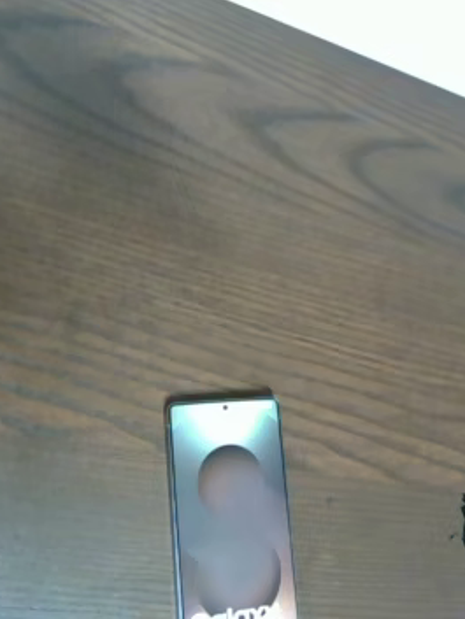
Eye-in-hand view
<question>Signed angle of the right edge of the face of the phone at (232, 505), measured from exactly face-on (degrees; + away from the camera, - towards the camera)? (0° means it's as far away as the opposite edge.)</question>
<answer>22</answer>
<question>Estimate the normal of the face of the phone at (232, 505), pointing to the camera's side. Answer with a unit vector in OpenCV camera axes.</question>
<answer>x=0.38, y=-0.18, z=-0.91</answer>
